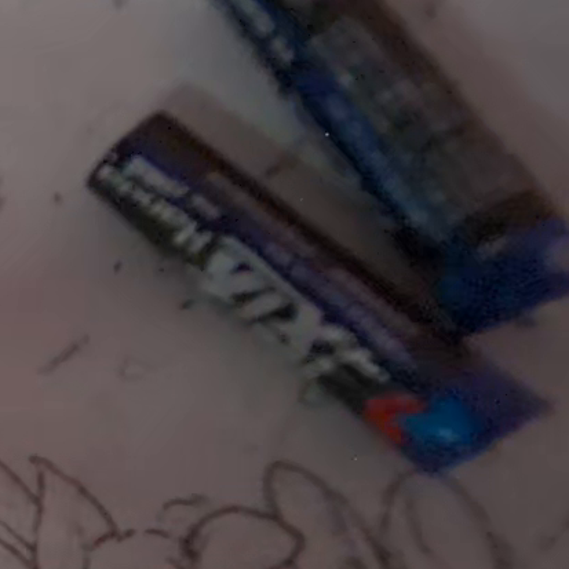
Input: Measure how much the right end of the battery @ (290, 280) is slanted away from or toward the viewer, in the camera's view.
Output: toward by 3 degrees
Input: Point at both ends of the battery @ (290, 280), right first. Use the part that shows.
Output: (487, 448) and (123, 137)
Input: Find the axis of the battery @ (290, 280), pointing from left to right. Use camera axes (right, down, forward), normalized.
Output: x=0.67, y=0.74, z=-0.05
